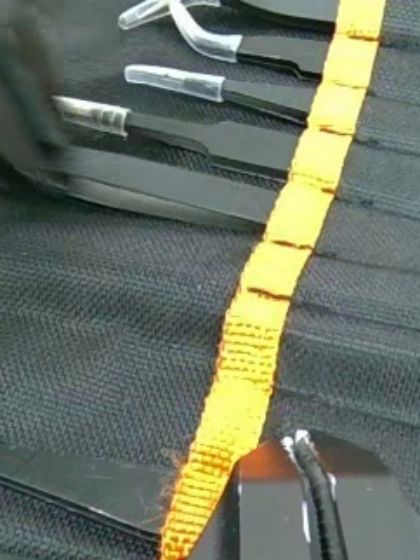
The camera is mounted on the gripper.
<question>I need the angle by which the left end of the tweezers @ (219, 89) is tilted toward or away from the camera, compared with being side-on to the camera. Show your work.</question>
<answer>Ends: left (125, 70); right (311, 107)
Axis, right to left (right, down, forward): (-0.94, -0.24, 0.25)
Result: Away from the camera by 17°</answer>
